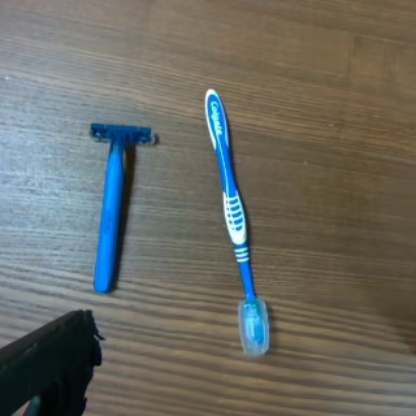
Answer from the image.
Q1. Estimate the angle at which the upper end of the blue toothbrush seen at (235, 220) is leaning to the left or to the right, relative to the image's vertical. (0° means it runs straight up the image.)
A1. 11 degrees left

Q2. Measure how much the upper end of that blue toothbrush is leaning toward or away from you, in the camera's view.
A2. 7 degrees away

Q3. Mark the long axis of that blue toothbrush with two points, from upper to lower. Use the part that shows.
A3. (210, 90) and (261, 355)

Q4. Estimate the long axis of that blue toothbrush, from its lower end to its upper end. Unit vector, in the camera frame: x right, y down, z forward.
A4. (-0.18, -0.97, 0.15)

